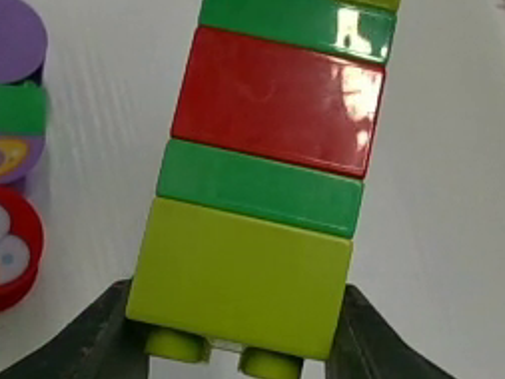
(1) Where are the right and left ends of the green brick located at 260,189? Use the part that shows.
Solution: 357,212 and 162,165
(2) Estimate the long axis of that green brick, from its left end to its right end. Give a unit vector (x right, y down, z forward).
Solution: (0.97, 0.23, -0.03)
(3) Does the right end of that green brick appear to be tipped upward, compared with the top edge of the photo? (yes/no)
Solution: No
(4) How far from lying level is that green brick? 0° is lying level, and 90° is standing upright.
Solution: 13 degrees
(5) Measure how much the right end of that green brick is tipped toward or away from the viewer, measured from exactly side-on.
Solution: Toward by 1 degree
